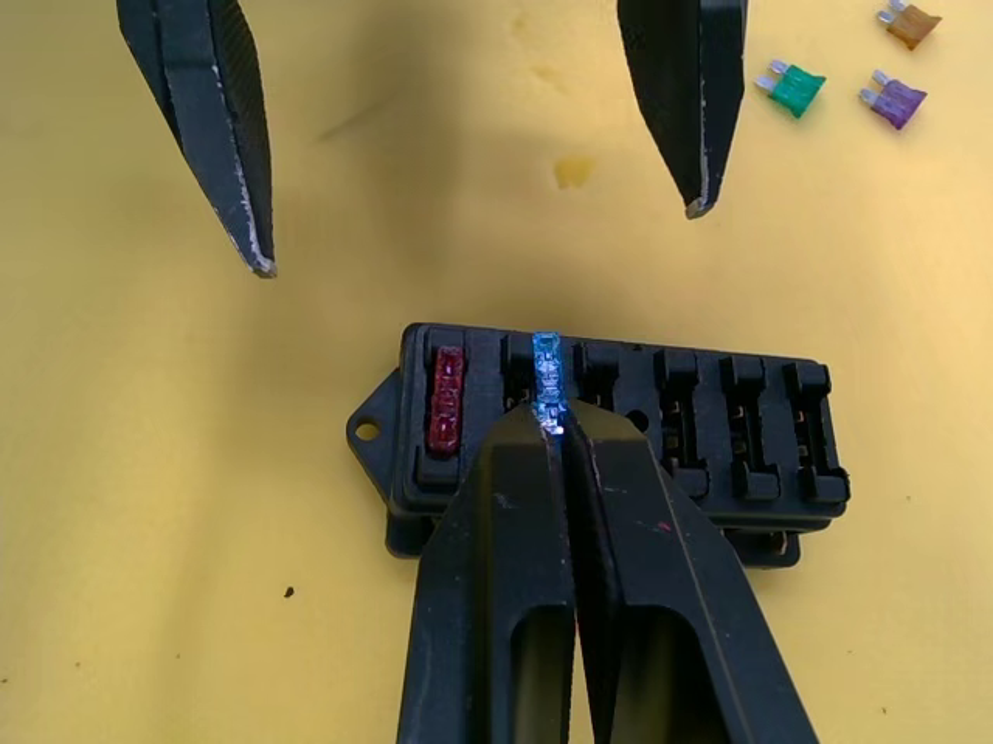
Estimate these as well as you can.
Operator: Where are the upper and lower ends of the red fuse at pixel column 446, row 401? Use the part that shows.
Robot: column 450, row 347 and column 442, row 456
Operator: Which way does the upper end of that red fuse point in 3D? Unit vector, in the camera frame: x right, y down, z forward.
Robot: (0.04, -0.93, 0.36)
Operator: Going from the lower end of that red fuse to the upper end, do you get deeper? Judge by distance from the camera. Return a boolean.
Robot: True
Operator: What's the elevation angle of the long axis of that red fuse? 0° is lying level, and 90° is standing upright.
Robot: 1°.
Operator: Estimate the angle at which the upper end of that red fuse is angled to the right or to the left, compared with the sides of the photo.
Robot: To the right by 4°.
